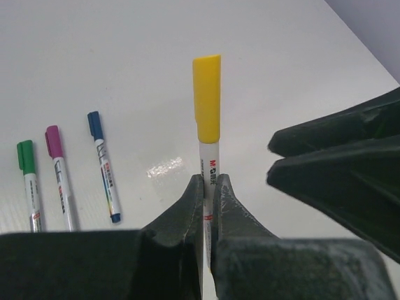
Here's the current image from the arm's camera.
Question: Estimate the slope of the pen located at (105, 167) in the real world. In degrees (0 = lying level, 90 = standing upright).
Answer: 2 degrees

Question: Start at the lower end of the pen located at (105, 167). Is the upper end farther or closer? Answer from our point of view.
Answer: farther

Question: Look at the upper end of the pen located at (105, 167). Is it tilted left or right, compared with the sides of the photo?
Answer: left

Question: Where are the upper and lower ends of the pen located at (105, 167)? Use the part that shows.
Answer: (92, 111) and (118, 222)

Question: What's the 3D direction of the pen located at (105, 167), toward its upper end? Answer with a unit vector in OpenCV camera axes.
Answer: (-0.33, -0.88, 0.33)

